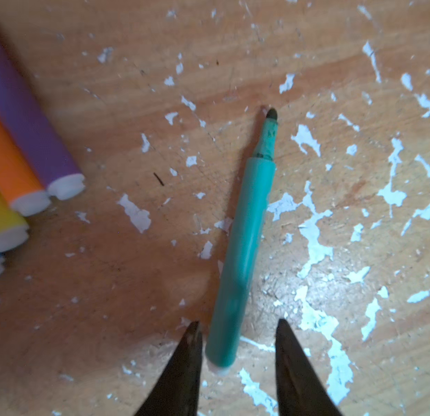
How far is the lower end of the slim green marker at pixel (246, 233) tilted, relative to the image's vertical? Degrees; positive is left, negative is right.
12
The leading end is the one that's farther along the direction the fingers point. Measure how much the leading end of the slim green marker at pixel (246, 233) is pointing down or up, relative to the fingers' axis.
Up by 60 degrees
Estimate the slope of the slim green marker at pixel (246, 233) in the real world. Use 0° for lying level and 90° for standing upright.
2 degrees
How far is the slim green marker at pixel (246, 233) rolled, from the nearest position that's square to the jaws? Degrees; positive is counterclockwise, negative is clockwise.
-15
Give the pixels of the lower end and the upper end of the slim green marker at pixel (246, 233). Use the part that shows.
(216, 373) and (272, 108)
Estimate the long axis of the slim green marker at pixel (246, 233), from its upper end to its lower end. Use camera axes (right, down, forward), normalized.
(-0.23, 0.97, -0.02)
